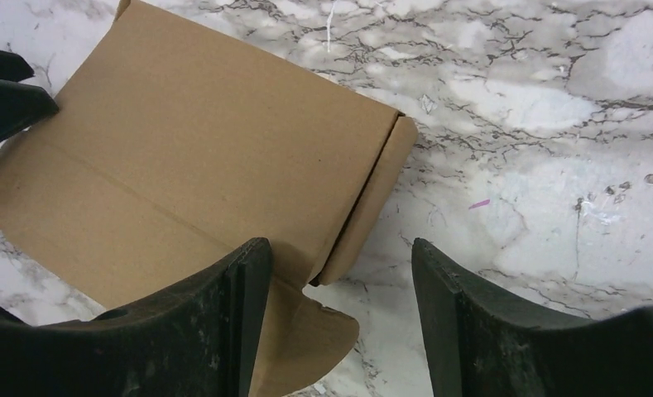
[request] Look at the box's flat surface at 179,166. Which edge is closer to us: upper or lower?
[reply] Lower.
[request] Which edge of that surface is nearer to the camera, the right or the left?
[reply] Right.
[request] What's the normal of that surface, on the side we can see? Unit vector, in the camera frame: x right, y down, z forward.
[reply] [-0.19, -0.25, -0.95]
